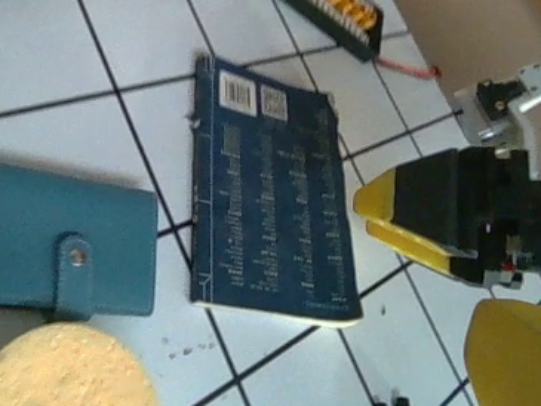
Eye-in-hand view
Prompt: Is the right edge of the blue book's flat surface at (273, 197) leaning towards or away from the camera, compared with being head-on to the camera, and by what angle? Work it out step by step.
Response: Normal (right, down, forward): (0.62, -0.28, -0.73)
Result: Away by 41 degrees

